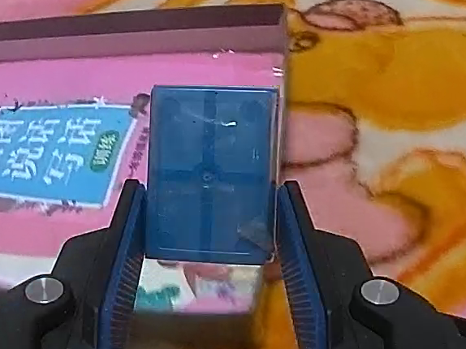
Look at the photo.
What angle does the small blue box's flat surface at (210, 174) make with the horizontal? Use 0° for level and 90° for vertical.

43°

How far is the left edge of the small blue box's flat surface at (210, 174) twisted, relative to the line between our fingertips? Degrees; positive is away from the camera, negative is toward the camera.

11

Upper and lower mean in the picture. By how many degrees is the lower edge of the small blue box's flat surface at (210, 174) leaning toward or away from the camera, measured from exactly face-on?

5° away from the camera

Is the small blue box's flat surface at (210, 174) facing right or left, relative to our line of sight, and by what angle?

10° left

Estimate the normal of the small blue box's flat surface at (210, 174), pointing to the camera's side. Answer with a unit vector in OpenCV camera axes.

x=-0.14, y=0.09, z=-0.99

